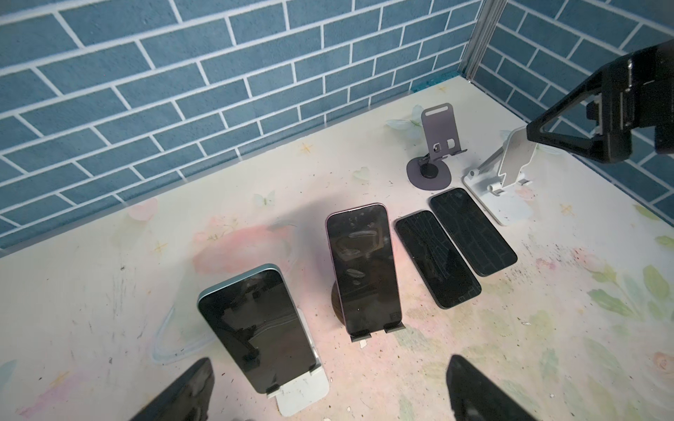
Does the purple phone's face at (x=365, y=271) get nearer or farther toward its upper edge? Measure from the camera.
nearer
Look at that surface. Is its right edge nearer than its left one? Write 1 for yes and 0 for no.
0
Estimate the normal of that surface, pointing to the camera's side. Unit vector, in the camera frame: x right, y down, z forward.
[0.11, 0.16, -0.98]
